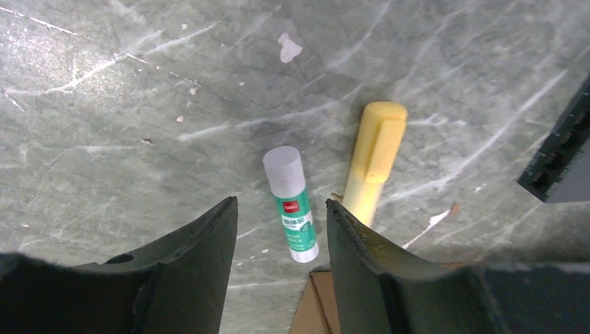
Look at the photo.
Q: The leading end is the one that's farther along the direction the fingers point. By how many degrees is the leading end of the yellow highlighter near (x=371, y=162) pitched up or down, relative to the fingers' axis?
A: 75 degrees up
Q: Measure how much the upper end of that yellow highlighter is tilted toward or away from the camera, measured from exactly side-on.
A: 32 degrees toward
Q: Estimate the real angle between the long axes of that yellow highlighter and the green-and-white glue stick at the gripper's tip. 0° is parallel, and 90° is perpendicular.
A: 16 degrees
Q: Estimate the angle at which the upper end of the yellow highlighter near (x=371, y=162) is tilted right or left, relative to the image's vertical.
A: 17 degrees right
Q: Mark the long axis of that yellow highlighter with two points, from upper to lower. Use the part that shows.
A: (x=390, y=101) and (x=353, y=221)
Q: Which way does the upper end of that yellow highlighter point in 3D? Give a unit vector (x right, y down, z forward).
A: x=0.11, y=-0.81, z=-0.57
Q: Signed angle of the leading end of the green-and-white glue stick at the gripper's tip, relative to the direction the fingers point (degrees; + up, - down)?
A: 74
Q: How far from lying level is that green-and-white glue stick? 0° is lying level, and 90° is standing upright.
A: 2 degrees
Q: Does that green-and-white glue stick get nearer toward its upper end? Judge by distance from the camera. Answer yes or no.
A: yes
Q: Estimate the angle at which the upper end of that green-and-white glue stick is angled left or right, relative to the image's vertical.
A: 13 degrees left
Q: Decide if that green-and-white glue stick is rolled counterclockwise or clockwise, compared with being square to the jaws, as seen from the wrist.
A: counterclockwise
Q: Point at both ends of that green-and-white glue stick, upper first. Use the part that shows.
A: (x=279, y=146) and (x=306, y=262)
